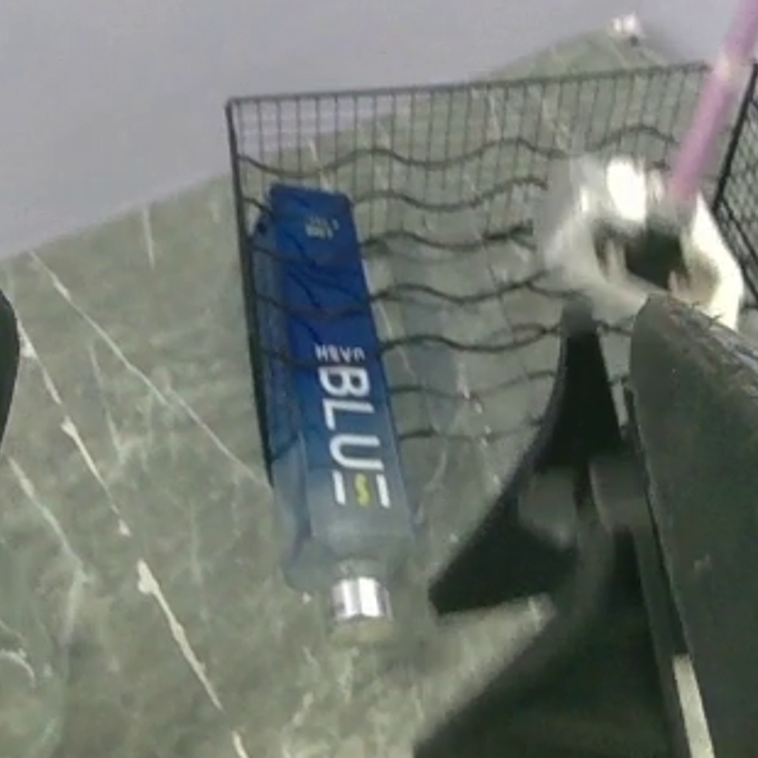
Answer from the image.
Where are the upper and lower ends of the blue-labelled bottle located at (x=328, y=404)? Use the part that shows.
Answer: (x=300, y=183) and (x=359, y=643)
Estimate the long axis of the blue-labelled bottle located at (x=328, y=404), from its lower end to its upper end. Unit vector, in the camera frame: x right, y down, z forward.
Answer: x=-0.14, y=-0.80, z=0.59
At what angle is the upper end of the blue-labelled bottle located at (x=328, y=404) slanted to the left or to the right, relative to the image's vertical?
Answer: To the left by 7°
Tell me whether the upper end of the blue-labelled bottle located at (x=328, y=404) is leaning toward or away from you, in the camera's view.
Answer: Away from me
